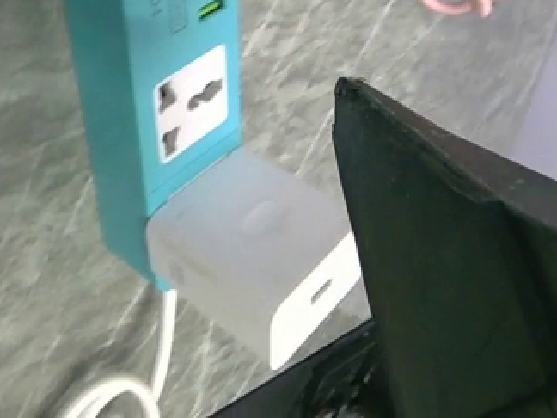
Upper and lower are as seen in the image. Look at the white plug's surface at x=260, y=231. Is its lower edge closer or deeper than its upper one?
closer

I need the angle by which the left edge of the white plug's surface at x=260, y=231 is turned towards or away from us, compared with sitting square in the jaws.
away by 3°

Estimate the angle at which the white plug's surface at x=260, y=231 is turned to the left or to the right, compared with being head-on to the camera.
right by 3°

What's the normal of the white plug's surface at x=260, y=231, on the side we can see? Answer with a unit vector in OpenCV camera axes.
[0.06, -0.68, -0.73]

